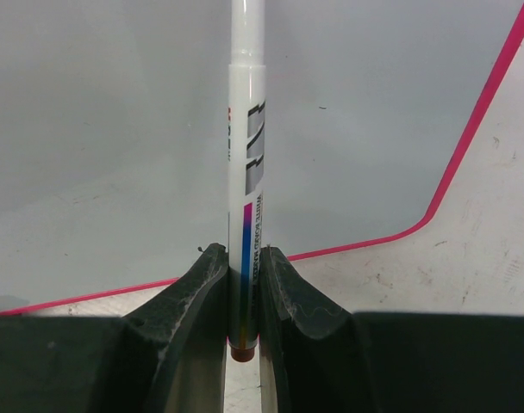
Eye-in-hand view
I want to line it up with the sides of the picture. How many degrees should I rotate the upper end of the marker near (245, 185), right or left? Turn it 1° left.
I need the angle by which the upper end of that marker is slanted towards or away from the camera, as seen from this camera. 15° towards the camera.
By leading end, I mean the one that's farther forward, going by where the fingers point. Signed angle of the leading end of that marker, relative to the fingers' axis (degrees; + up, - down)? 55
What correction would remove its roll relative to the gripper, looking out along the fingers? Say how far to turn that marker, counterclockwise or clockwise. Turn it 1° counterclockwise.
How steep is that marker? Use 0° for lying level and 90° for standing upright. 19°.
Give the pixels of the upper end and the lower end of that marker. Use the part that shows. (249, 0) and (242, 361)
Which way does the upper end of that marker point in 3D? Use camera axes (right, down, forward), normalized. [0.03, -0.96, -0.26]
